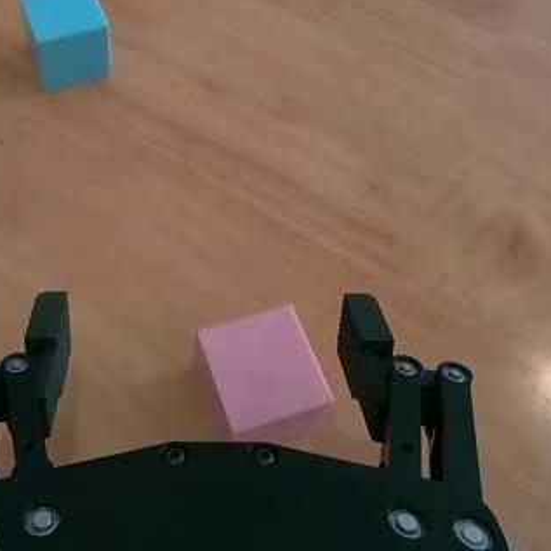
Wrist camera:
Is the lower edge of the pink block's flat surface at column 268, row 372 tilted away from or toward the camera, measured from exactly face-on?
Toward the camera.

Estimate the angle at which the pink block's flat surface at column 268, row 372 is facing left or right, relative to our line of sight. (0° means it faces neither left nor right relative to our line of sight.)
Right by 9°.

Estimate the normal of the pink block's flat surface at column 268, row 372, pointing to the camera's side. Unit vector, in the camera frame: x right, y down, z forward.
(0.15, -0.42, -0.89)

